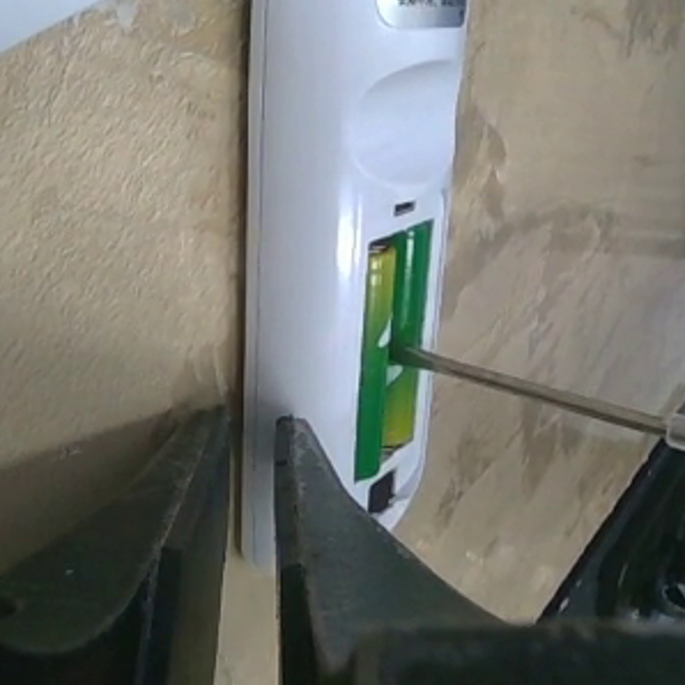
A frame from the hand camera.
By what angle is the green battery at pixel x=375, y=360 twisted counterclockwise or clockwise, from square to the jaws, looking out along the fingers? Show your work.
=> Ends: upper x=384, y=242; lower x=366, y=480
Axis, lower to upper (right, down, forward): (0.06, -0.93, -0.37)
Fingers: (-0.04, -0.78, 0.62)
Result: 2° CW.
